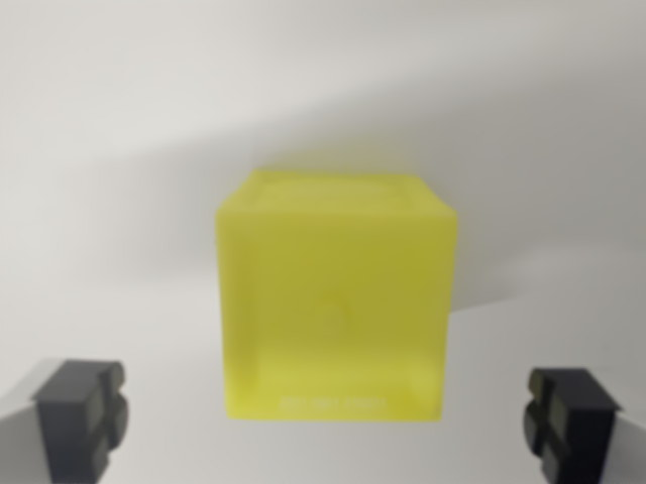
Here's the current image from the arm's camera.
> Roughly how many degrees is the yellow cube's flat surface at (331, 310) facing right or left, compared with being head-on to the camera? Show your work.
Normal (right, down, forward): (-0.01, 0.29, -0.96)
Result: 0 degrees
